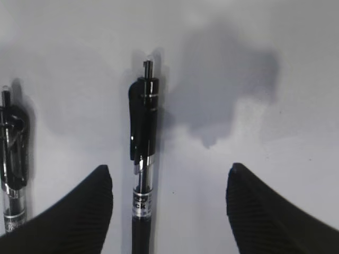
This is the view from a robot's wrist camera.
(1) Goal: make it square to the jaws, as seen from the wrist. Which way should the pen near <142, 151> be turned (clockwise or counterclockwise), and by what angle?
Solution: turn it 2 degrees CCW
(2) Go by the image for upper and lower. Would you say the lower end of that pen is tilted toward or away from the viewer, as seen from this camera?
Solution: away
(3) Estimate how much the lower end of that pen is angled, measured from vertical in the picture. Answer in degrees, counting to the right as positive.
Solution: -1
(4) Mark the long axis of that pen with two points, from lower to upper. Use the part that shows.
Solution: <141, 253> and <143, 60>
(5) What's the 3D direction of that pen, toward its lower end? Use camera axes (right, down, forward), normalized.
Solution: (-0.04, 0.95, 0.31)
